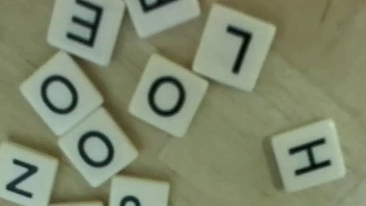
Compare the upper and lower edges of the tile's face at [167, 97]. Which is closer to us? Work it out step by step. Normal (right, down, forward): x=-0.07, y=0.17, z=-0.98
Result: upper
